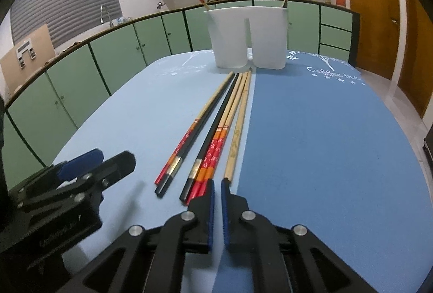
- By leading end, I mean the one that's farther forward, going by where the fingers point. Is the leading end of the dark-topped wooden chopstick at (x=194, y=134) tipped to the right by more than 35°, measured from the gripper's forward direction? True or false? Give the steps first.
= Ends: upper (x=234, y=73); lower (x=157, y=196)
Axis, lower to upper (right, down, forward): [0.33, -0.70, 0.63]
Fingers: [0.00, -0.28, 0.96]
Result: false
